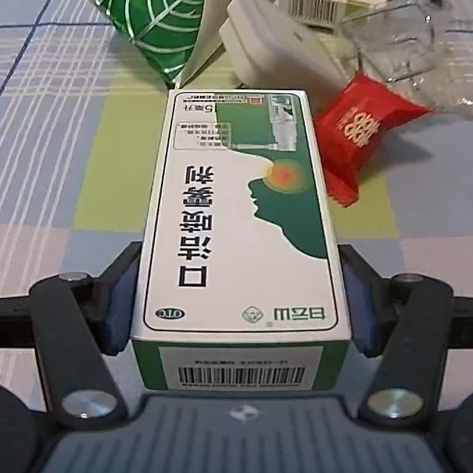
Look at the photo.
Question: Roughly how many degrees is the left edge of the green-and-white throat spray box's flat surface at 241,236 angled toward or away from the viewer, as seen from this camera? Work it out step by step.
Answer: Normal (right, down, forward): (0.03, -0.67, -0.74)
Result: Toward by 3 degrees

